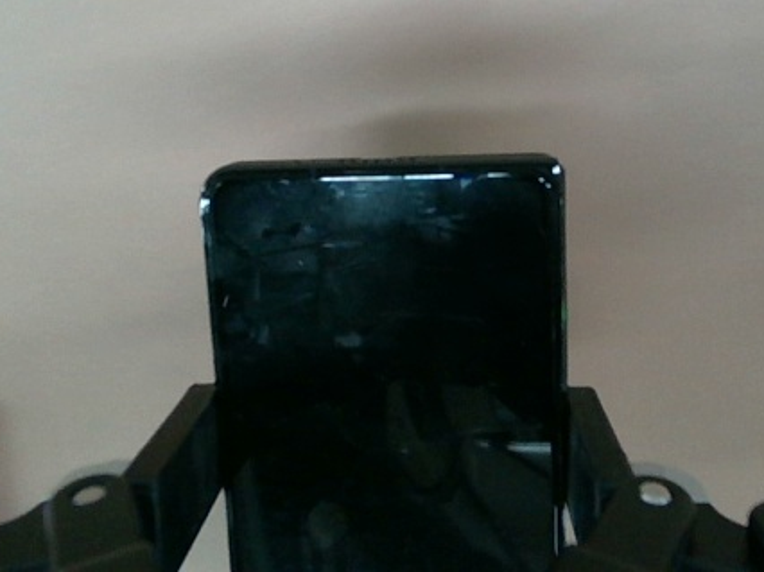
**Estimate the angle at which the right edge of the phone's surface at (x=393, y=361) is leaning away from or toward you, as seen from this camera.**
Toward me by 5°

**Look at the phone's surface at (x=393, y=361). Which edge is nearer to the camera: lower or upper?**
The upper edge

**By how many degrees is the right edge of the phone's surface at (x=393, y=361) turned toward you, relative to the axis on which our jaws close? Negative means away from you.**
2

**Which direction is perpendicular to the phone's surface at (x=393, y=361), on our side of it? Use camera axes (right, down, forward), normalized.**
x=-0.11, y=0.26, z=-0.96

